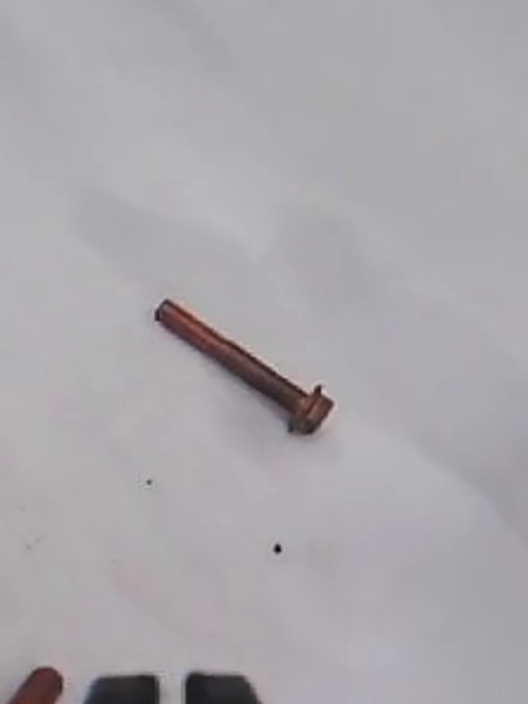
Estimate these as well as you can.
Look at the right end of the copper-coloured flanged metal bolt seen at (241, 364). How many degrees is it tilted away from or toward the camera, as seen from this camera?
5° away
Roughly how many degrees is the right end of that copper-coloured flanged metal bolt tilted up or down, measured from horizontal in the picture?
35° down
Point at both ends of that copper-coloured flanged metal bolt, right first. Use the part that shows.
(323, 421) and (158, 307)
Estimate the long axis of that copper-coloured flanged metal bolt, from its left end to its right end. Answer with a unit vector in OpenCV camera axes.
[0.82, 0.57, 0.10]
